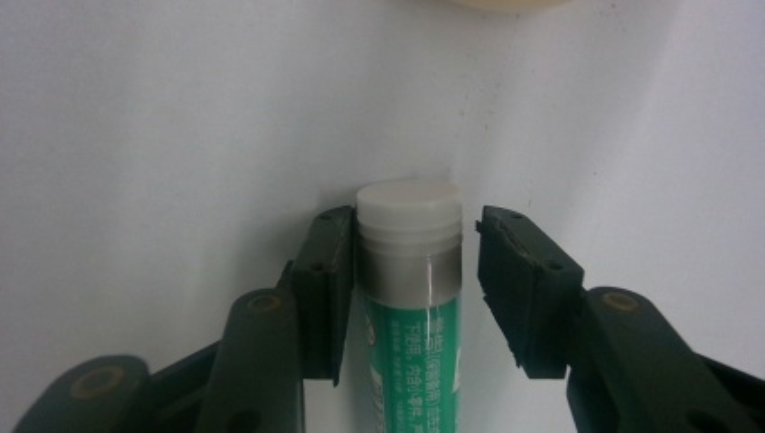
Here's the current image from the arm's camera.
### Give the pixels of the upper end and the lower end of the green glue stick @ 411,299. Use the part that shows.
405,180 and 418,432

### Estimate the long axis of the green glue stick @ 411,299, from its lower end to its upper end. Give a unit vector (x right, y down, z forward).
x=-0.06, y=-0.97, z=-0.22

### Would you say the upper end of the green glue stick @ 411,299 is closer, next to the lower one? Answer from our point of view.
Yes.

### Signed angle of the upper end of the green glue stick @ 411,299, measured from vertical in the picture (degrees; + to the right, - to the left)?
-3

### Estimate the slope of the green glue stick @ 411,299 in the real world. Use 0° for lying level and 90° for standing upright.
5°.

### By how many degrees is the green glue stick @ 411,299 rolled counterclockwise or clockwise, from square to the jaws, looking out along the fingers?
CCW by 4°.

